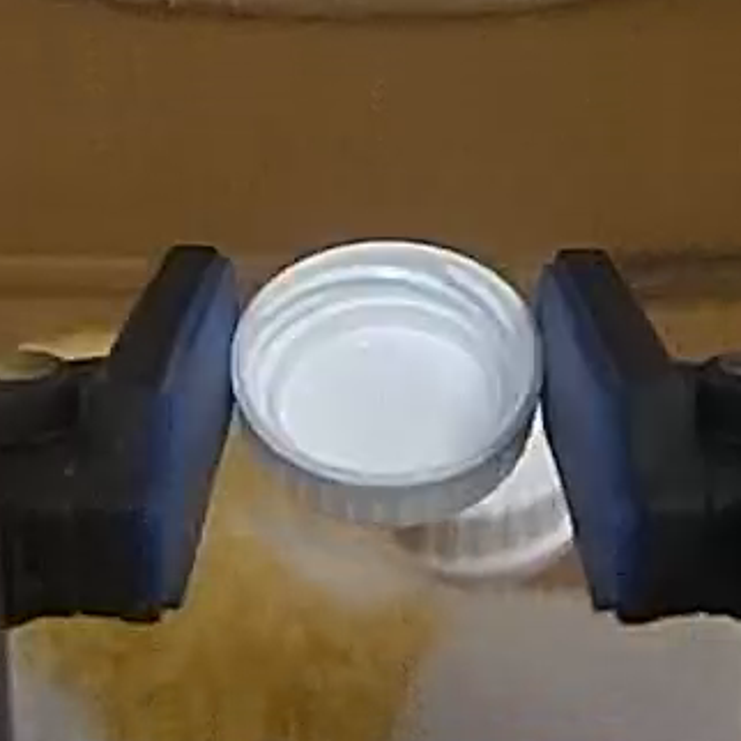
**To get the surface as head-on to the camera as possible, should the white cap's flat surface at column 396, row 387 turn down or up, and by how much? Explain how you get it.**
Normal (right, down, forward): (-0.02, -0.43, -0.90)
Result: turn it 25° down

